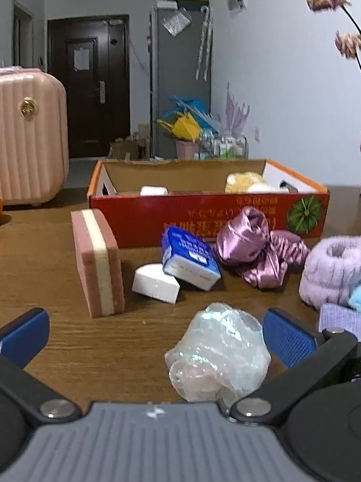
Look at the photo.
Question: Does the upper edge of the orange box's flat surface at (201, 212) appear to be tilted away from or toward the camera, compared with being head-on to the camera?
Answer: toward

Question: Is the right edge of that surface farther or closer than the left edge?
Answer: farther

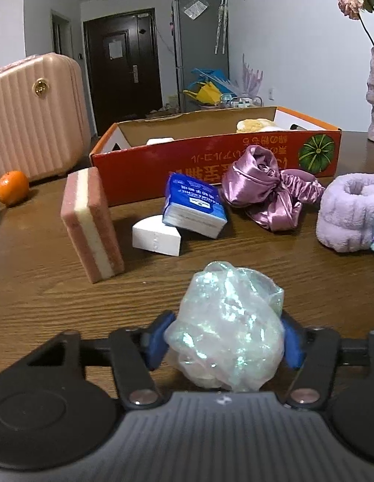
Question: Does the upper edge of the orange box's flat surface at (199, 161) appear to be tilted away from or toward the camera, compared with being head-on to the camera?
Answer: toward

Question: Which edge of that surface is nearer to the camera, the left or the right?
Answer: left

